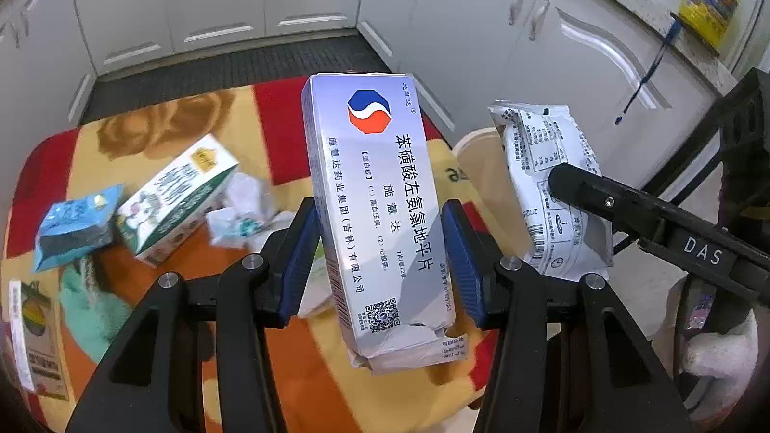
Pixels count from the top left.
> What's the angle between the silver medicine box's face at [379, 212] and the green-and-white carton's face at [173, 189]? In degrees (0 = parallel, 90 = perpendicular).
28 degrees.
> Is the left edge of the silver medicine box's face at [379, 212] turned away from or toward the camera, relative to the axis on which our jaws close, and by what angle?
23 degrees toward the camera.
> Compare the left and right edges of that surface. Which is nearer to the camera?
The left edge.
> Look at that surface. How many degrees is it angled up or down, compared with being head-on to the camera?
0 degrees.
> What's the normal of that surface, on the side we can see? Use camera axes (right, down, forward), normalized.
x=0.41, y=0.01, z=-0.91
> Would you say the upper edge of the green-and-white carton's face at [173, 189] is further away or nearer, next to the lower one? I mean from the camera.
Further away.
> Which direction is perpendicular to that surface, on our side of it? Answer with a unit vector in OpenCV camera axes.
x=0.18, y=-0.42, z=-0.89
